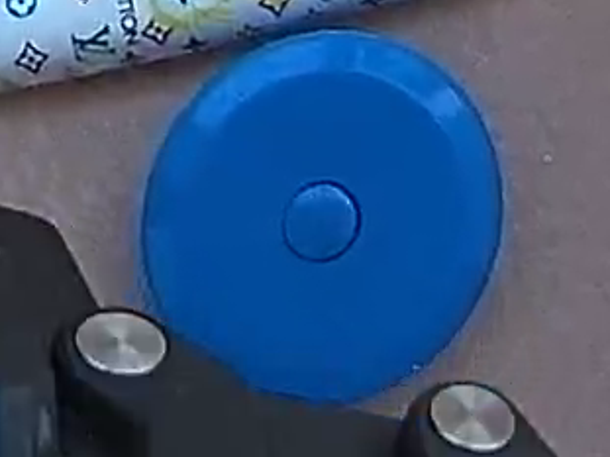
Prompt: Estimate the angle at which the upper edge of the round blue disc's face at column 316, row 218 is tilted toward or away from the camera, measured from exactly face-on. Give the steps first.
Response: Normal (right, down, forward): [-0.03, 0.08, -1.00]
Result: 4° toward the camera

